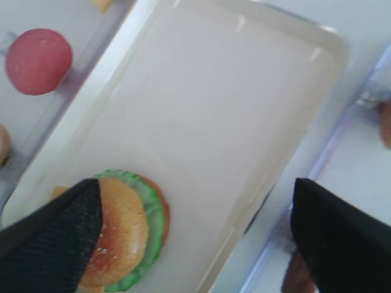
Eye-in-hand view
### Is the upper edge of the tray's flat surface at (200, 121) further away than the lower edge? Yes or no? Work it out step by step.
Normal (right, down, forward): (-0.25, -0.15, -0.96)
Result: yes

